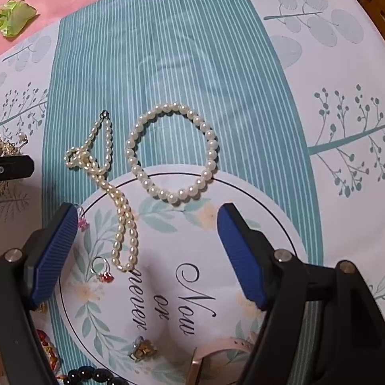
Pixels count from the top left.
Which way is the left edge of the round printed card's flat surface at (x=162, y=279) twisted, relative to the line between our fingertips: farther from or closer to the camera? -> Farther.
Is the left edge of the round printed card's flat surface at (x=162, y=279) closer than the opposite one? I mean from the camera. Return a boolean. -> False
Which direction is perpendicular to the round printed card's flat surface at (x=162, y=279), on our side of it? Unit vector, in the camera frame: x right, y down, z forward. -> [-0.16, -0.09, -0.98]
